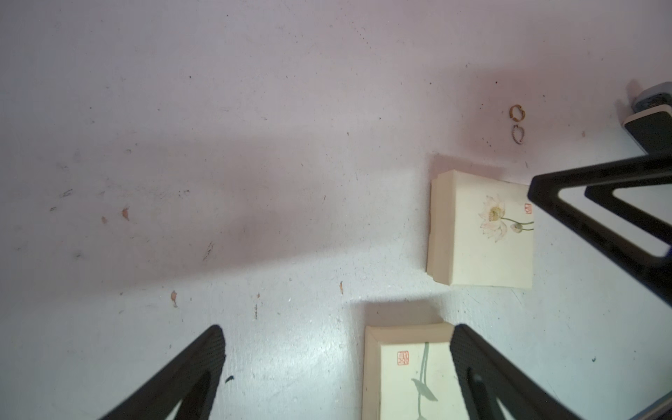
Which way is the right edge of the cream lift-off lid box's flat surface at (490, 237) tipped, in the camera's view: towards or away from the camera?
away from the camera
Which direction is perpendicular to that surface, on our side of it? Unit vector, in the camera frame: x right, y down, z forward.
(0.26, -0.10, -0.96)
